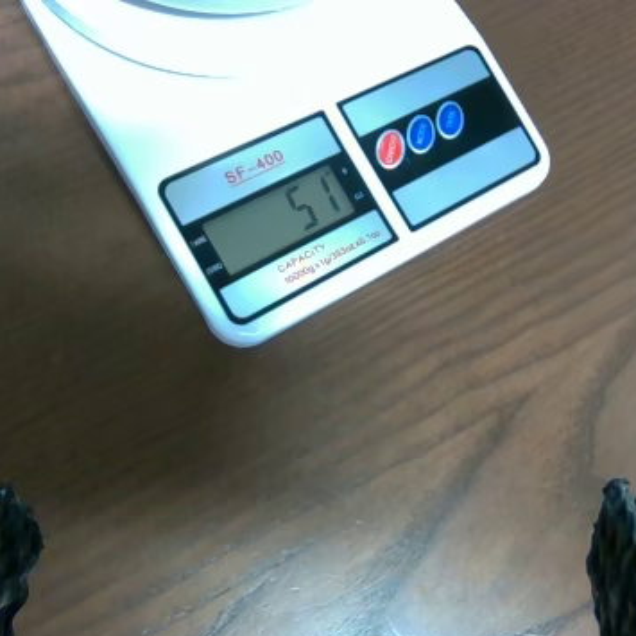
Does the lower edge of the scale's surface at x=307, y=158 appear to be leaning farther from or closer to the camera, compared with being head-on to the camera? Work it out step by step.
Normal (right, down, forward): x=0.22, y=-0.18, z=-0.96
Result: Closer
